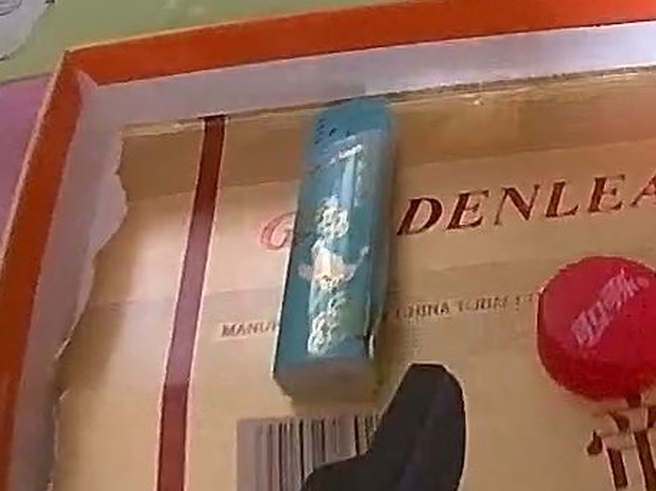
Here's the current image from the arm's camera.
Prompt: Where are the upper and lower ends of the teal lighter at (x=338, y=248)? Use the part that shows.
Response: (x=355, y=95) and (x=327, y=402)

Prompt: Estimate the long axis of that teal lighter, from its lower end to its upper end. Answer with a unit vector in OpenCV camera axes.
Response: [0.09, -0.77, 0.63]

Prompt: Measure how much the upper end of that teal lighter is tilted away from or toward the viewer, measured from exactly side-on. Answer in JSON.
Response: {"direction": "away", "degrees": 40}

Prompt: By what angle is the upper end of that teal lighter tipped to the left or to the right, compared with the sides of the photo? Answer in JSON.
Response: {"direction": "right", "degrees": 5}

